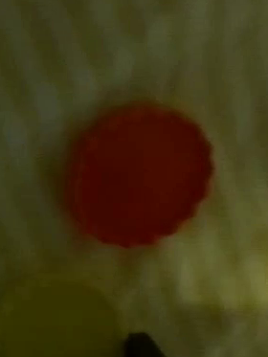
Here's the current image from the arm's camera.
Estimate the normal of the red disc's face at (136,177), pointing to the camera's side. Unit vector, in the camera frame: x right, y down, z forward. [0.37, 0.23, -0.90]
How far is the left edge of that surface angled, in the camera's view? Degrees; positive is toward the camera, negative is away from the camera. 22
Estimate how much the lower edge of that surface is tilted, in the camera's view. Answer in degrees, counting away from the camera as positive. 14
